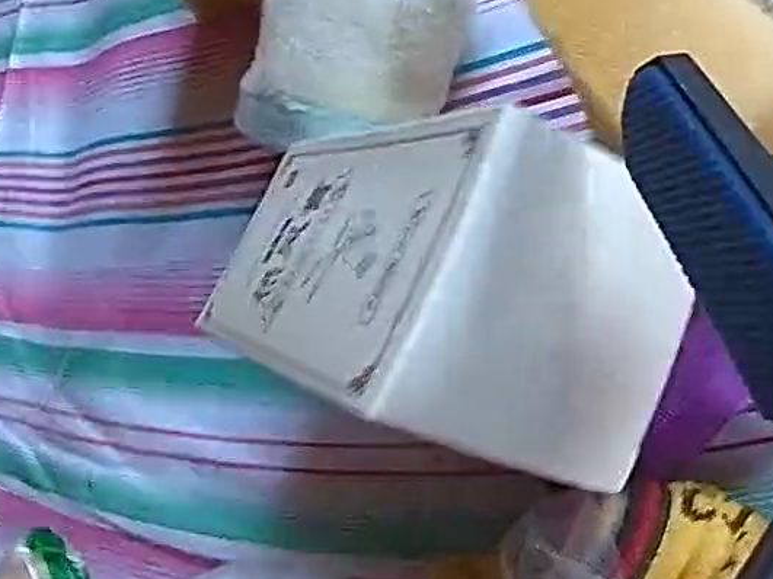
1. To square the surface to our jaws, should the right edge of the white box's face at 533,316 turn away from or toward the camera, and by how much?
turn it toward the camera by 17°
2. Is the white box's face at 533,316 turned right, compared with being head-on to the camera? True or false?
true
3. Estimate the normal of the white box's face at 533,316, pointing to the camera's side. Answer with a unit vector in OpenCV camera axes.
(0.42, 0.04, -0.90)
